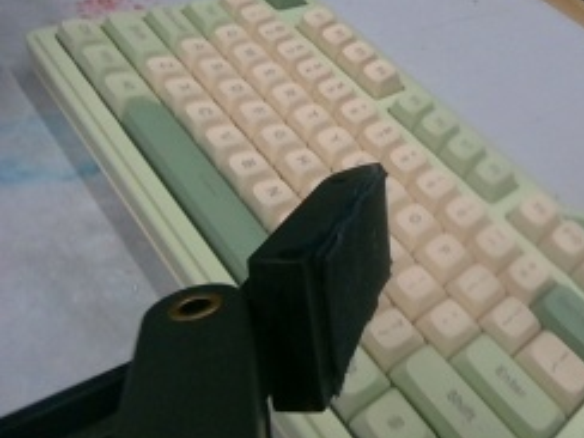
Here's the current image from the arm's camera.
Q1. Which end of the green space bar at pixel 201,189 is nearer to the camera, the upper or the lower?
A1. Lower.

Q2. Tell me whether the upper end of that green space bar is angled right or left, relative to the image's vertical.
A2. Left.

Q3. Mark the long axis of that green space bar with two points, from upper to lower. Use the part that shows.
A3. 133,102 and 262,267

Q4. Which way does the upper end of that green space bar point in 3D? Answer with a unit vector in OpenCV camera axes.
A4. (-0.52, -0.64, 0.57)

